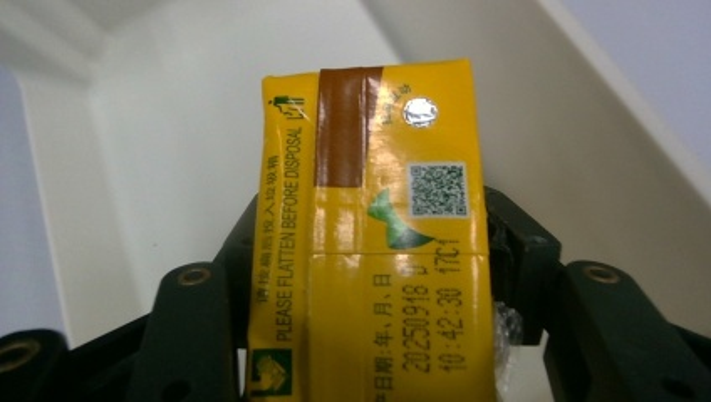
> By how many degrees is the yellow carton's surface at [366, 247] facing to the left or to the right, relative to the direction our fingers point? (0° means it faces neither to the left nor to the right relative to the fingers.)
8 degrees to the left
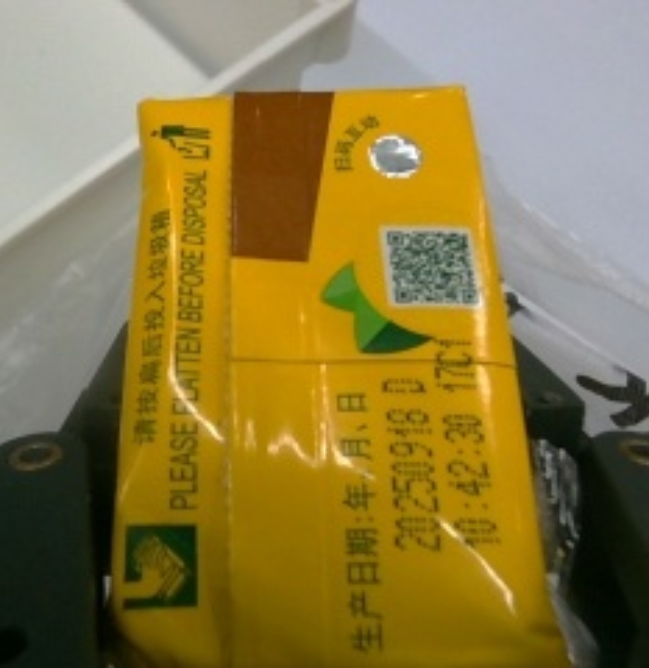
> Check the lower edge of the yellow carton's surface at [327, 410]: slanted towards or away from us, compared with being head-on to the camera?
Towards us
